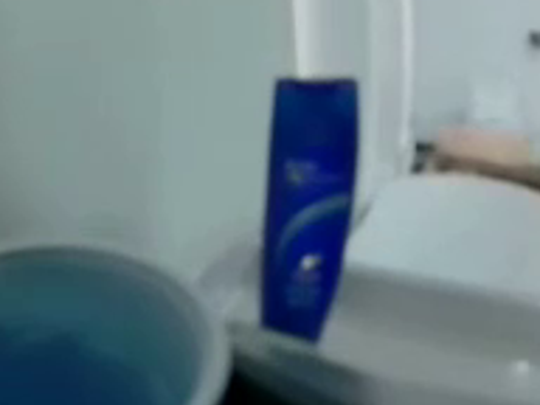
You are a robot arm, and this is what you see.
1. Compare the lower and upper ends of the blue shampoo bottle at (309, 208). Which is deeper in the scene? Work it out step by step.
Ends: lower (289, 338); upper (318, 79)
Axis, upper to lower (right, down, forward): x=-0.09, y=0.96, z=0.28
Result: the lower end
